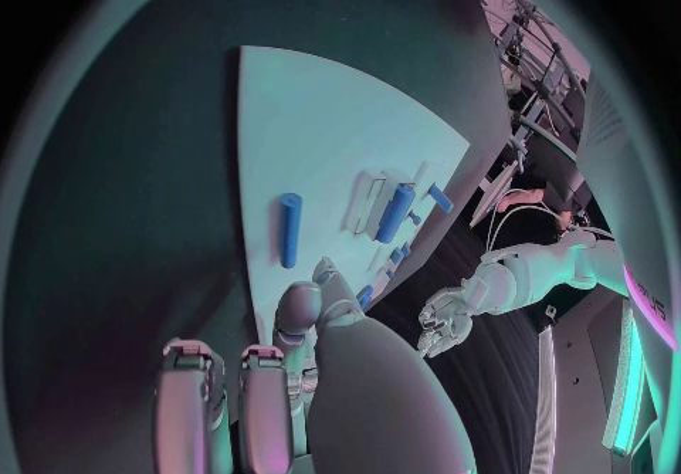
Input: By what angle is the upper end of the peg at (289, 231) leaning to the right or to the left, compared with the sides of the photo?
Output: Right by 4°.
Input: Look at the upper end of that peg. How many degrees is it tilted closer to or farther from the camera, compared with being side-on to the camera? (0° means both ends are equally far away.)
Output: Closer by 37°.
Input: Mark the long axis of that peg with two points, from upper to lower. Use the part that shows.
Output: (292, 193) and (287, 268)
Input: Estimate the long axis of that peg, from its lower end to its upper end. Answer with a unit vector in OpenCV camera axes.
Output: (0.25, -0.79, -0.56)
